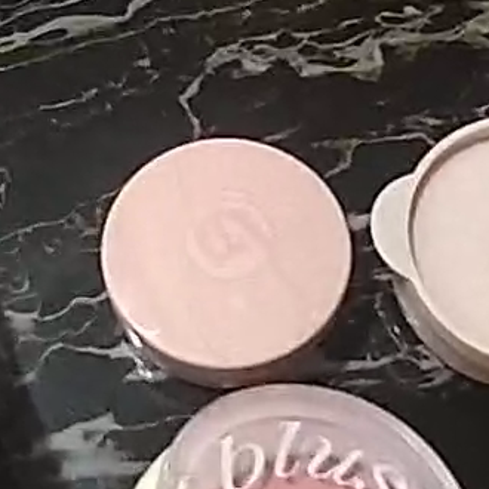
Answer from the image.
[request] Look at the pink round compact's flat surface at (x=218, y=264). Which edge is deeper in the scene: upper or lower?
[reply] upper
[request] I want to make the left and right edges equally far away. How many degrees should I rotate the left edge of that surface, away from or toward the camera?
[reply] turn it 1 deg away from the camera
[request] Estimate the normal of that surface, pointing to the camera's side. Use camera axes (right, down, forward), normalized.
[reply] [0.04, -0.39, -0.92]
